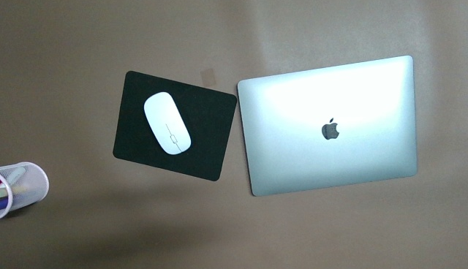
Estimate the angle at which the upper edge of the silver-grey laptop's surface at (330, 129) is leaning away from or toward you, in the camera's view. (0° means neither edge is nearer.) 1° toward
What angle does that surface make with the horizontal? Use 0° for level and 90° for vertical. 1°
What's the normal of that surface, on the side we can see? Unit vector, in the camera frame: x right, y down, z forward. [-0.05, 0.03, -1.00]
